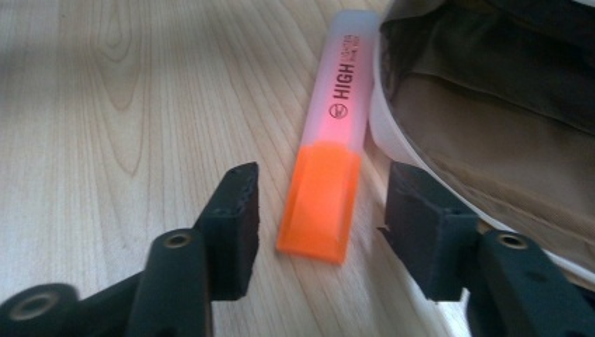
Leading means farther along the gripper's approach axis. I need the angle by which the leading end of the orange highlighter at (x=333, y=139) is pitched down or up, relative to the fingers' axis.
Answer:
44° up
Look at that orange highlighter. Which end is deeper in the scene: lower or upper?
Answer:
upper
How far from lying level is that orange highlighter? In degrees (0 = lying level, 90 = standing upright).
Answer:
2°
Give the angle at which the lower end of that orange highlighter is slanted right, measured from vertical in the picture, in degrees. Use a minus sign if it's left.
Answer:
-11
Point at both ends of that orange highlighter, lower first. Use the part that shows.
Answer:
(x=310, y=257) and (x=358, y=9)
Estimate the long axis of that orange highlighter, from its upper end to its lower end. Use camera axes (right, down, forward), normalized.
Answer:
x=-0.21, y=0.86, z=-0.46
